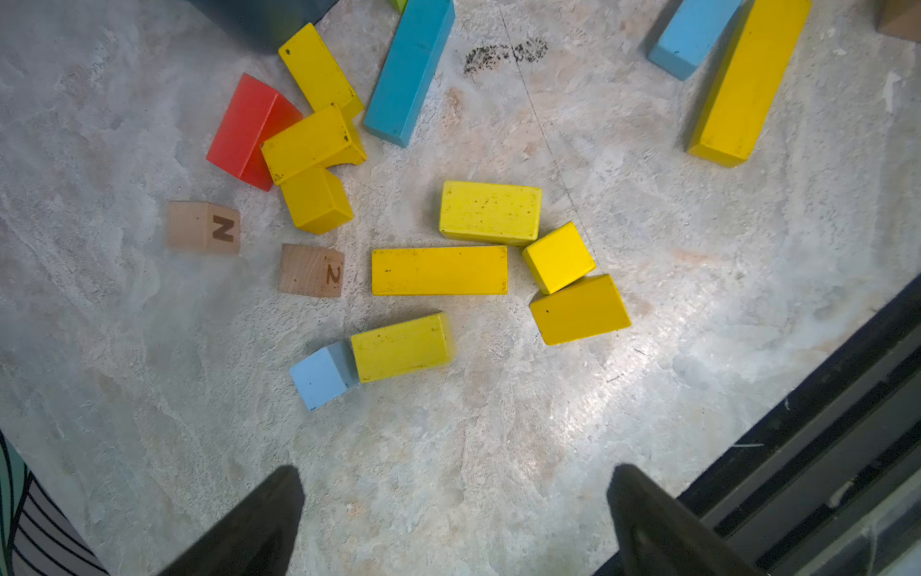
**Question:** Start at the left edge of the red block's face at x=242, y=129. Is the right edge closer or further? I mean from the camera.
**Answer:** closer

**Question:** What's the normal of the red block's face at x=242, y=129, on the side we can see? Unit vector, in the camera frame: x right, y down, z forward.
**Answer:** [-0.08, 0.02, -1.00]

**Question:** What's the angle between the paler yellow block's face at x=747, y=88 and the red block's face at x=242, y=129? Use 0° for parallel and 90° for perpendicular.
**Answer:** 2 degrees

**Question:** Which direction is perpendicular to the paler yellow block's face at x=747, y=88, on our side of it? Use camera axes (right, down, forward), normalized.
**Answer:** [-0.04, 0.02, -1.00]

